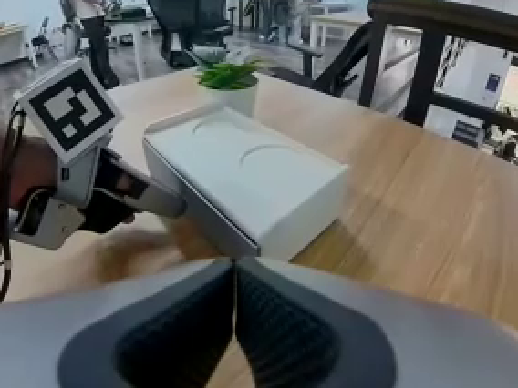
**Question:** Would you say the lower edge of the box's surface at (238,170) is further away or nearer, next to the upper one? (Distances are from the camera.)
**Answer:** nearer

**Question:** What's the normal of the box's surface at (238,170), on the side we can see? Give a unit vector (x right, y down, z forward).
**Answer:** [0.00, -0.72, -0.69]

